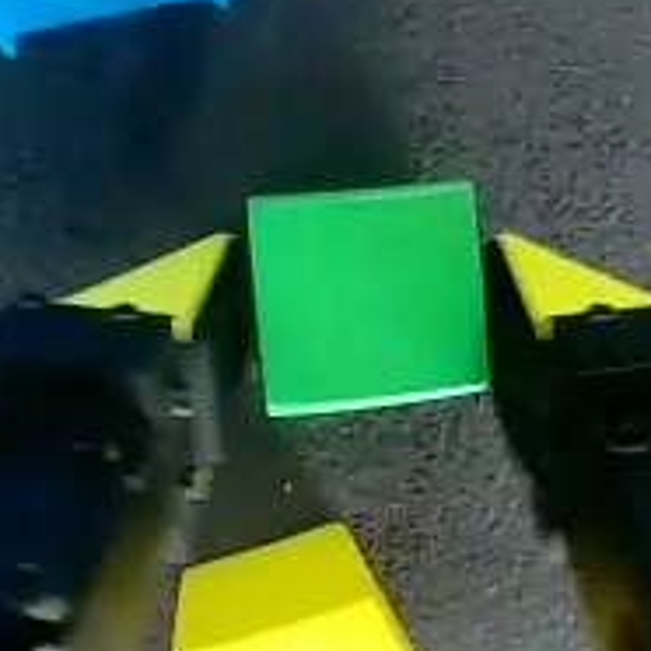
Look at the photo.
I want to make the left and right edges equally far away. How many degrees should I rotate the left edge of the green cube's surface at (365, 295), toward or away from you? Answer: Turn it away from me by 5 degrees
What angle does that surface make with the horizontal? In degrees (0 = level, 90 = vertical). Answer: 2 degrees
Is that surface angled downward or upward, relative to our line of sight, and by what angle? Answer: Downward by 7 degrees
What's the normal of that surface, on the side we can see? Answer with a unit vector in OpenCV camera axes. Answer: [0.04, 0.16, -0.99]
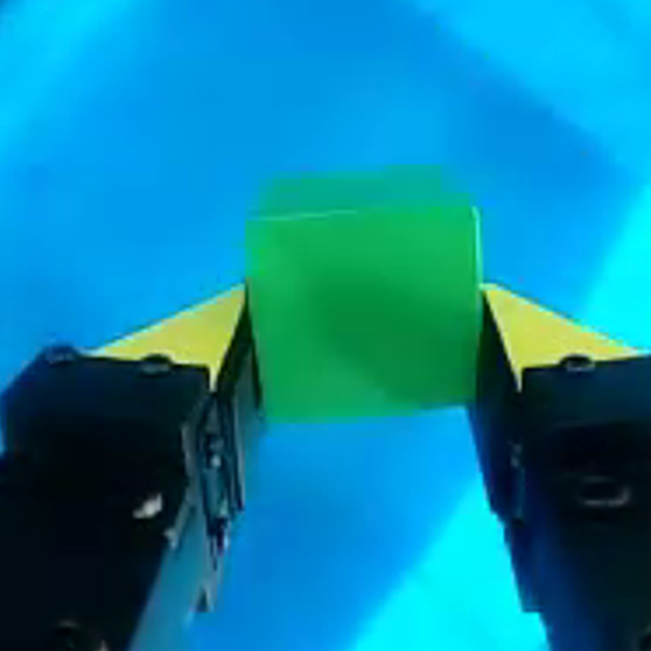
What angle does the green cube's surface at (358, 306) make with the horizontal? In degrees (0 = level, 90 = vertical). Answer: 16 degrees
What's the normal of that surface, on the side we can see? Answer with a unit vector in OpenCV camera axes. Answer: [0.03, 0.39, -0.92]
